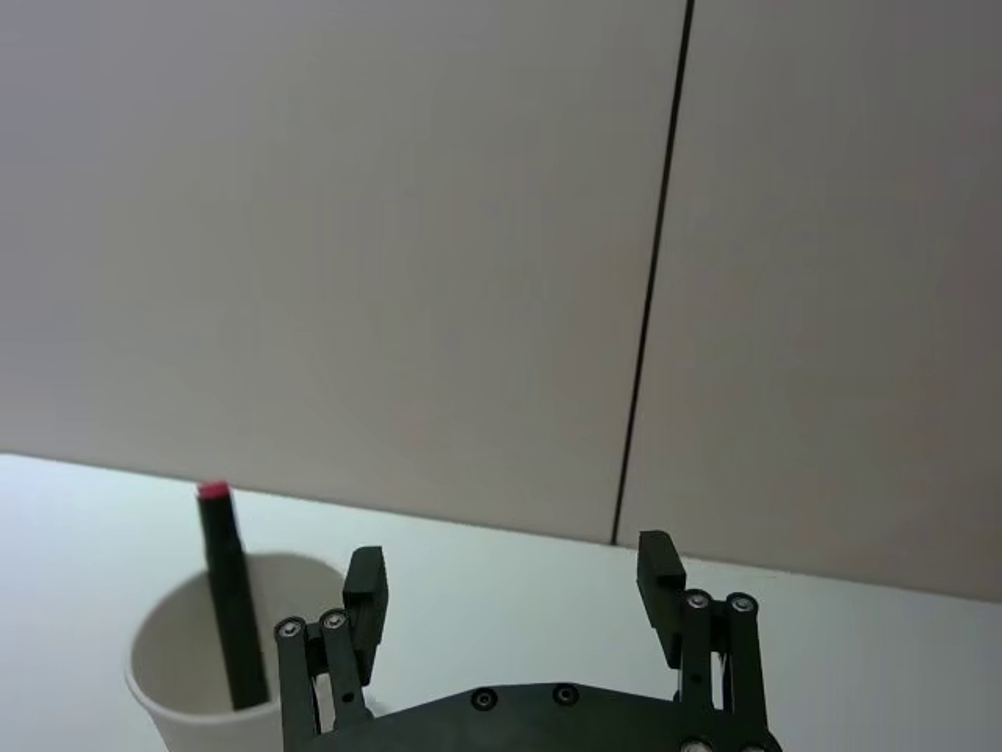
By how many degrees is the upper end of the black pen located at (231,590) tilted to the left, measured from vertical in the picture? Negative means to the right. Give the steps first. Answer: Ends: upper (211,482); lower (252,706)
Result: 10
